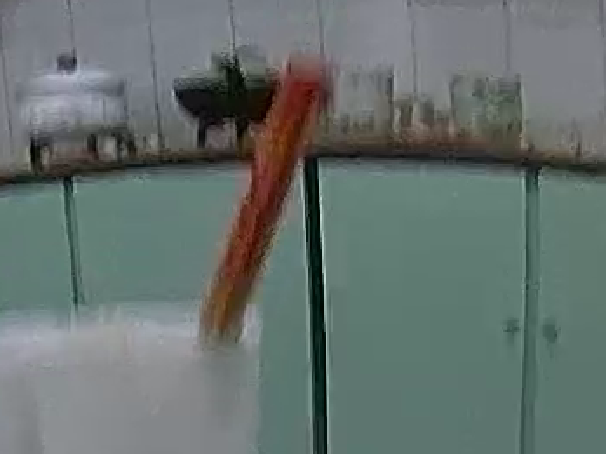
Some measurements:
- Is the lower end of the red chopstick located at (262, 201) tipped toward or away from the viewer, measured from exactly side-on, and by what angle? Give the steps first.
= Ends: lower (213, 344); upper (312, 61)
Axis, upper to lower (right, down, forward): x=-0.32, y=0.86, z=0.39
Result: 23 deg away from the viewer
